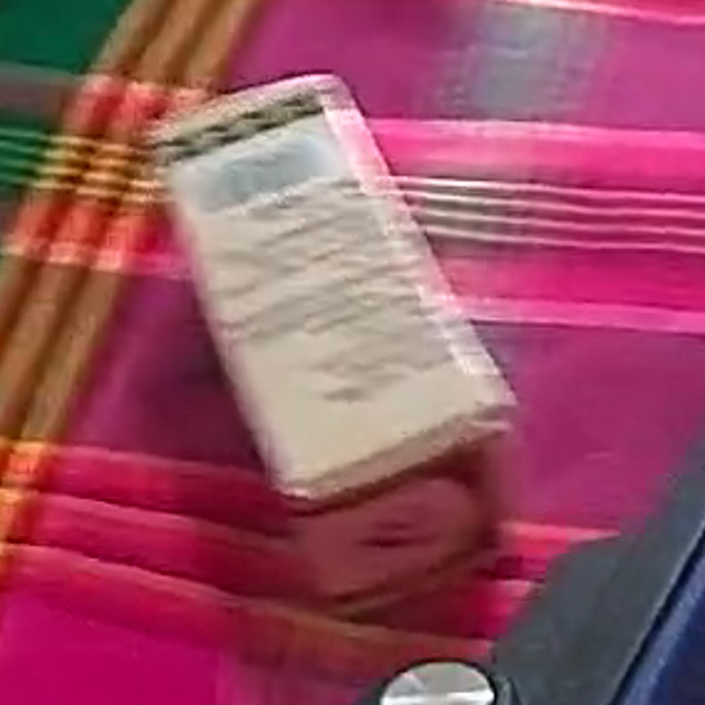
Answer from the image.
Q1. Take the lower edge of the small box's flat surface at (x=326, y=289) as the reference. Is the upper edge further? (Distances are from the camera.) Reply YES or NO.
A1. YES

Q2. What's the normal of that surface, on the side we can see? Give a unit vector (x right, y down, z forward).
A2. (-0.17, -0.61, -0.77)

